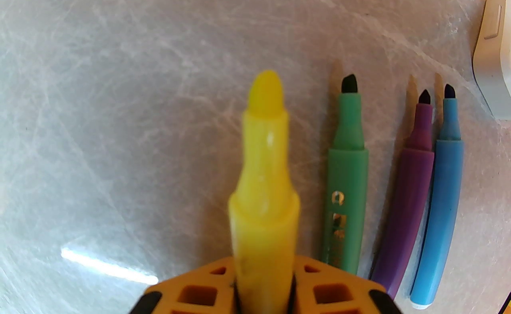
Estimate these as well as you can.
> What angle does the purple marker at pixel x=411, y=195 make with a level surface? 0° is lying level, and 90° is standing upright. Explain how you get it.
Ends: lower x=378, y=295; upper x=425, y=89
Axis, upper to lower (right, down, forward): x=-0.20, y=0.98, z=0.03
Up: x=0.18, y=0.14, z=-0.97
Result: 4 degrees
